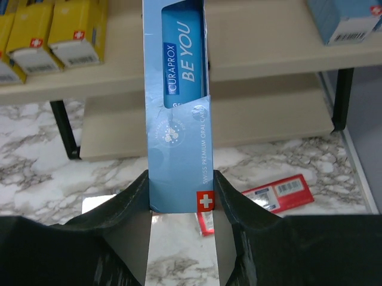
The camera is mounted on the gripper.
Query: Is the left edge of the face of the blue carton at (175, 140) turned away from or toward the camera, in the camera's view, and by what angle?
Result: 3 deg away from the camera
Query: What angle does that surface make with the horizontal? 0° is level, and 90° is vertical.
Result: 17 deg
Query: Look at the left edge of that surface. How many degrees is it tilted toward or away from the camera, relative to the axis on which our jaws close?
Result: 1 deg toward the camera
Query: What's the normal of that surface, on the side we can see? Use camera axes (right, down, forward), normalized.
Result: (0.00, -0.08, -1.00)
